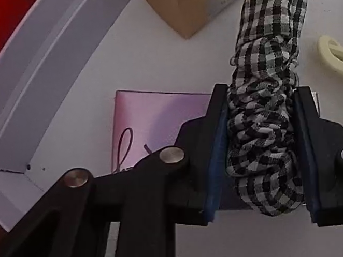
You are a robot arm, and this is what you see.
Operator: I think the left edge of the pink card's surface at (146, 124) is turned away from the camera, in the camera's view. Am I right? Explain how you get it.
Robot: Normal (right, down, forward): x=-0.16, y=-0.12, z=-0.98
Result: yes
